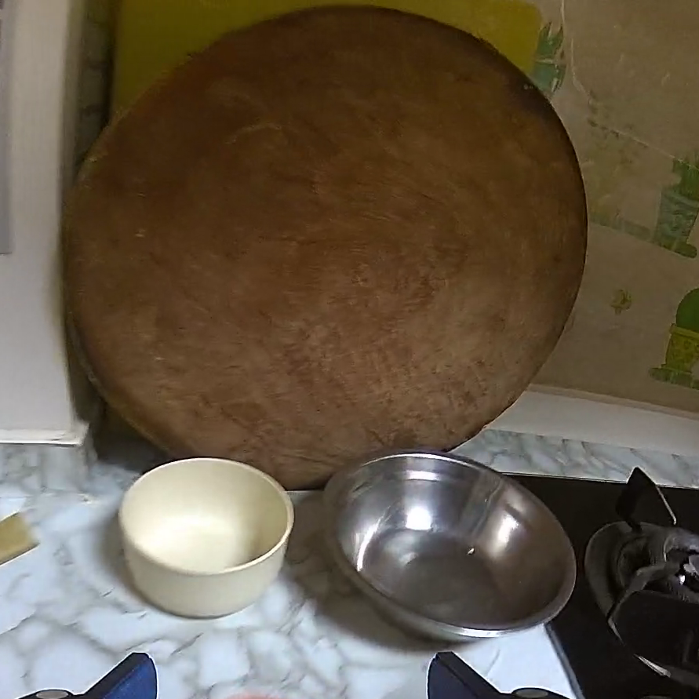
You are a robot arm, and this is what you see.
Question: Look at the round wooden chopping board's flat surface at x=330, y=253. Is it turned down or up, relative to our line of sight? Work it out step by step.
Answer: Normal (right, down, forward): x=0.27, y=0.47, z=-0.84
Result: down

